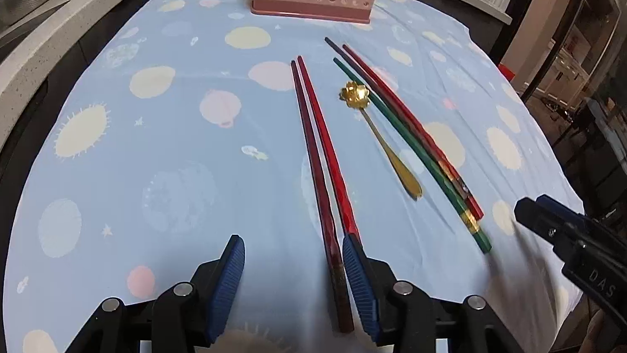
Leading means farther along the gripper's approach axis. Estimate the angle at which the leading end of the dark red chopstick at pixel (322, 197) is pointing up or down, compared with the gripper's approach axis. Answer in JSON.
{"direction": "up", "degrees": 42}
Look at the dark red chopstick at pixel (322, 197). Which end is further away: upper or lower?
the upper end
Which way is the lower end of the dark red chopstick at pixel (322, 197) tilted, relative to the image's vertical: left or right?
right
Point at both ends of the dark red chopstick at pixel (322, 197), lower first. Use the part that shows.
(347, 332) and (292, 61)
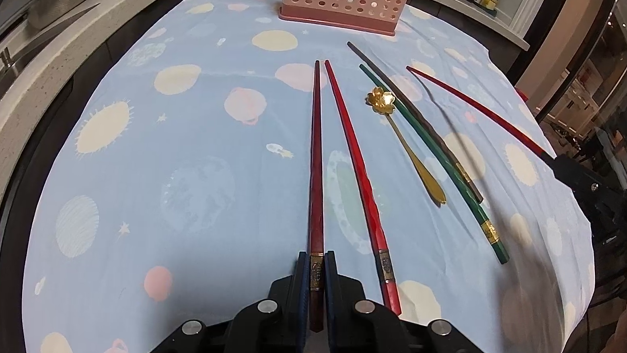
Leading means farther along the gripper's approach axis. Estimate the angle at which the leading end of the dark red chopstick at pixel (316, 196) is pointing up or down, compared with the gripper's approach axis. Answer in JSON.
{"direction": "up", "degrees": 42}
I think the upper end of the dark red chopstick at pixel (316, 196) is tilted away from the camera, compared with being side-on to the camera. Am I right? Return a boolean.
true
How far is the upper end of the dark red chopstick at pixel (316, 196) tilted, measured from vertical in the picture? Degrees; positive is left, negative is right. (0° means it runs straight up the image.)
0
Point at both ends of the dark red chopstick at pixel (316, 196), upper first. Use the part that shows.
(316, 60) and (316, 332)
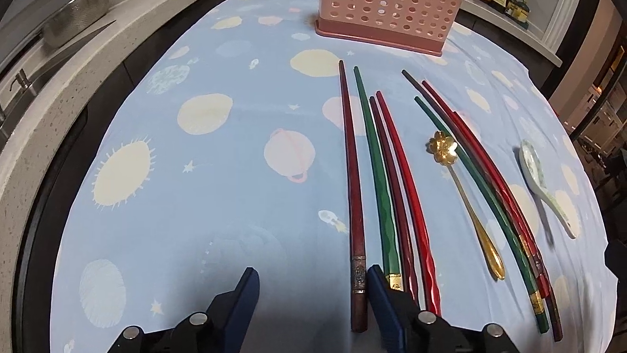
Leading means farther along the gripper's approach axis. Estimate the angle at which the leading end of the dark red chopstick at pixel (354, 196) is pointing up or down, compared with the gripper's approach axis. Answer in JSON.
{"direction": "up", "degrees": 48}
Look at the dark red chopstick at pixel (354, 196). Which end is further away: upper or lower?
the upper end
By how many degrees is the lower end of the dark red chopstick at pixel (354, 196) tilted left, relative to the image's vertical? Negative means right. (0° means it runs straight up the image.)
-4
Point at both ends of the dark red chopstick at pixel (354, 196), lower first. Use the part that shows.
(359, 332) and (340, 60)
